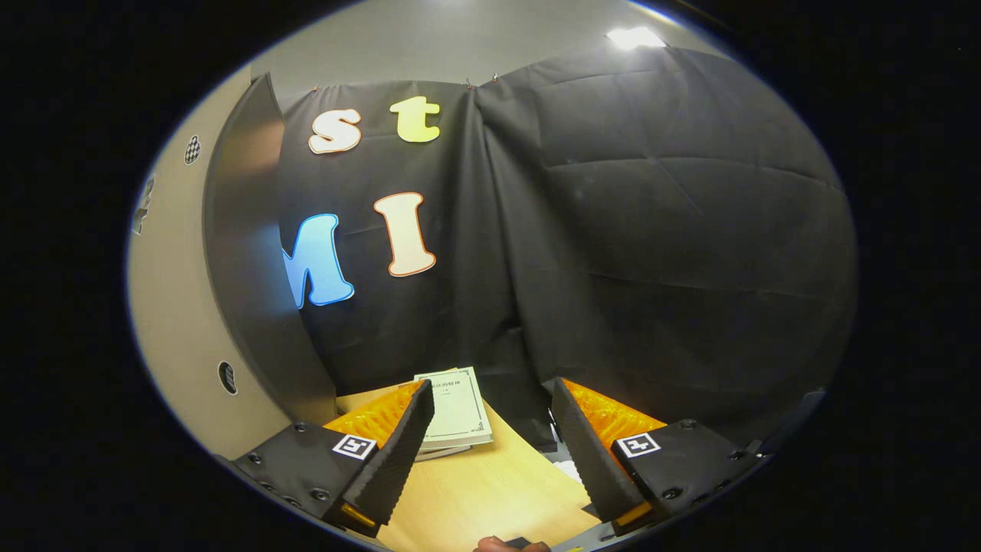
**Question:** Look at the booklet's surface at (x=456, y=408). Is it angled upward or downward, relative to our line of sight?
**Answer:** Upward

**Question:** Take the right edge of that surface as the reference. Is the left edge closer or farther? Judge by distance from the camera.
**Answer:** Farther

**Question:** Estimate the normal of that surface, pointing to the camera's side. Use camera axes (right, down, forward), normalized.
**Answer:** x=-0.18, y=-0.93, z=-0.31

